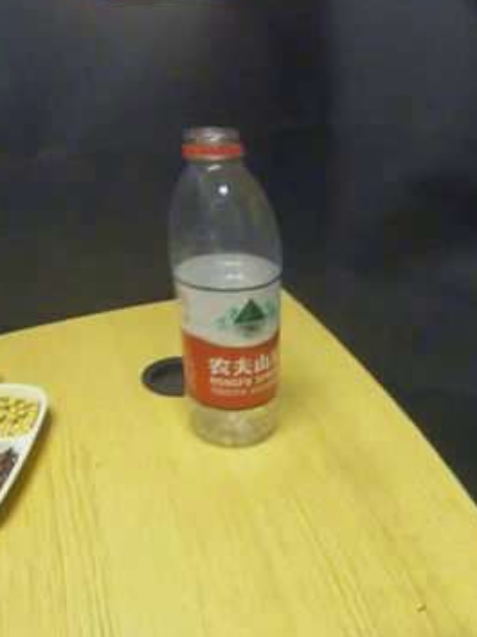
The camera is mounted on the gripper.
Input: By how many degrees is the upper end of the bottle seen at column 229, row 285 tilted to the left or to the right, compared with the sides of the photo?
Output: to the left by 3°
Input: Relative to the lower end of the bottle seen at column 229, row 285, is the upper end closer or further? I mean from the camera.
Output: closer
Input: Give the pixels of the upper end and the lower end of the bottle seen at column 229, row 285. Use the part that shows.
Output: column 214, row 128 and column 230, row 445
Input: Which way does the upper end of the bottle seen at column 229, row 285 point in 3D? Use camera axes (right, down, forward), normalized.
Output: (0.01, -0.95, -0.30)
